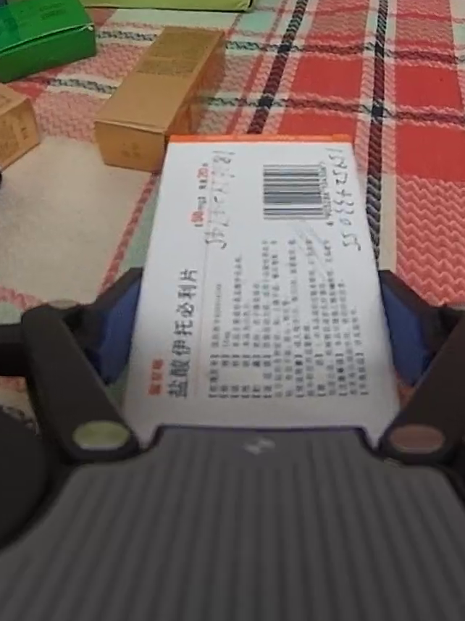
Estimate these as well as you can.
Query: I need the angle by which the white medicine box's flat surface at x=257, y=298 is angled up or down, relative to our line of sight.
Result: 36 degrees up.
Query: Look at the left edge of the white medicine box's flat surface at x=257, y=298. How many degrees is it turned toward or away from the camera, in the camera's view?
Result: 0 degrees.
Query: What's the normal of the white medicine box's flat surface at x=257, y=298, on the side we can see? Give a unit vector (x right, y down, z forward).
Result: [-0.03, -0.57, -0.82]
